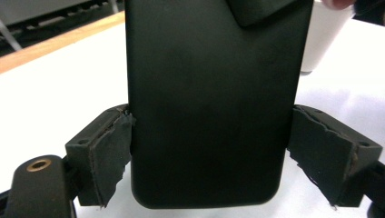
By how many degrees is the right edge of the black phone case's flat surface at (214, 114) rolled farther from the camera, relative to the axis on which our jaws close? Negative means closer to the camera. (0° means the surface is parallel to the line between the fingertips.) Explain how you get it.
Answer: Normal (right, down, forward): (0.05, 0.25, -0.97)
Line between the fingertips: (1.00, 0.00, 0.00)
Result: 3
